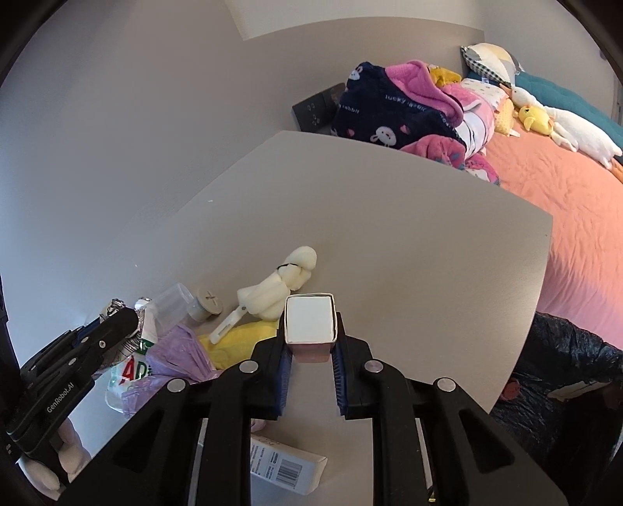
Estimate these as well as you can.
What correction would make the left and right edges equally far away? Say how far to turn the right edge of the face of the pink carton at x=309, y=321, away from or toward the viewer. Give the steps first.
Normal (right, down, forward): x=-0.08, y=-0.59, z=-0.80
Result: turn it away from the viewer by 5 degrees
